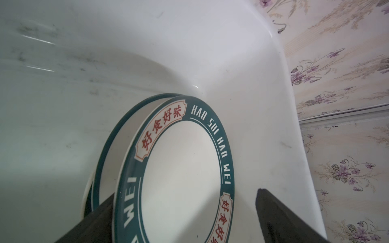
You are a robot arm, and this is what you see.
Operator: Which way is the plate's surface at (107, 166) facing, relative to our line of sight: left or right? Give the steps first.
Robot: Normal (right, down, forward): [0.72, -0.18, -0.67]
Result: Right.
